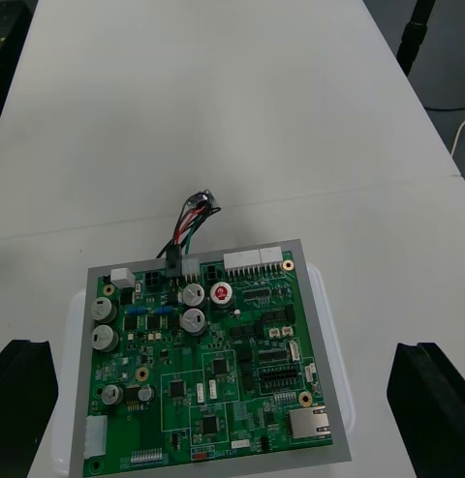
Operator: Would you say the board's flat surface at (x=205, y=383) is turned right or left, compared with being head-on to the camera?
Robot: Left
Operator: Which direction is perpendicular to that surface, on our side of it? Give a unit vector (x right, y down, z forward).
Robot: x=-0.08, y=-0.39, z=-0.92
